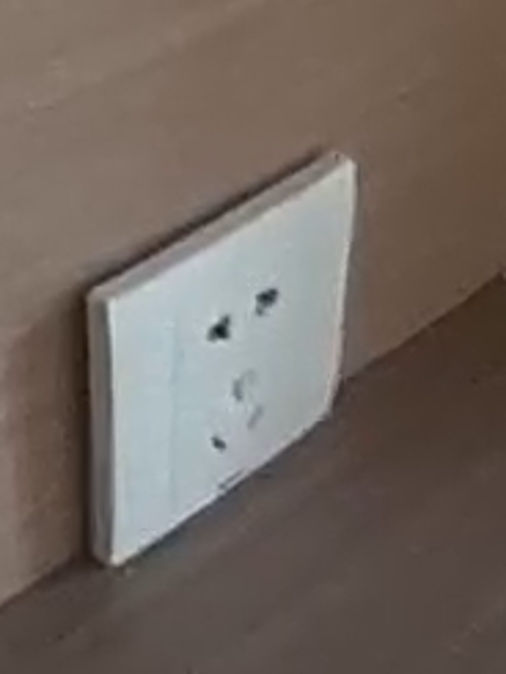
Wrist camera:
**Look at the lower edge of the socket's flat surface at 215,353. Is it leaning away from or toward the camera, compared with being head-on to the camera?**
Away.

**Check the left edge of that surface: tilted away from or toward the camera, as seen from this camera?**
Toward.

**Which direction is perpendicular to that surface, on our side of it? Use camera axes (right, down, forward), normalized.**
x=0.73, y=0.44, z=-0.53

